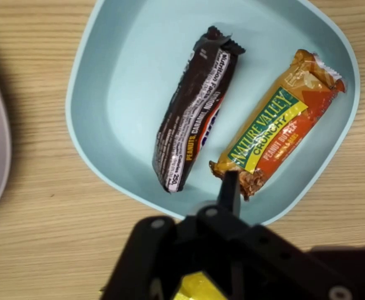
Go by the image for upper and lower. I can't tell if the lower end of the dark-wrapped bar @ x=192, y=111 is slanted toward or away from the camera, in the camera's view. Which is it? Away
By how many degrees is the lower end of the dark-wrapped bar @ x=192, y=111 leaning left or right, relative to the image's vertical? 21° left
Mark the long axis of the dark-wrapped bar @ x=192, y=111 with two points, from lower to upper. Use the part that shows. x=162, y=190 and x=223, y=30
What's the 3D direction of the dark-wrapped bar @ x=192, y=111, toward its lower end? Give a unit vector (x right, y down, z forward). x=-0.32, y=0.85, z=0.41
